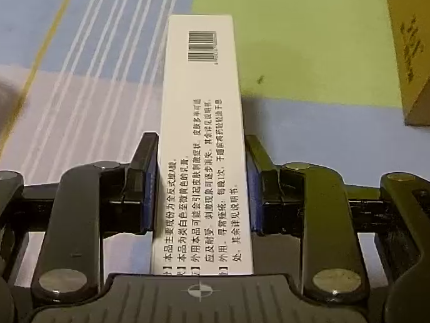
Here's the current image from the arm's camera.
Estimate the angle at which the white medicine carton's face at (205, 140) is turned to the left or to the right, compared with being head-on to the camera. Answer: 2 deg left
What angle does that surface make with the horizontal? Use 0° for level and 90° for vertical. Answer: 10 deg
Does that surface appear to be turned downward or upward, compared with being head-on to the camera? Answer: Up
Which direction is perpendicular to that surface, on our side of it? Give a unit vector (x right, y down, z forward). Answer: (-0.01, -0.56, -0.83)
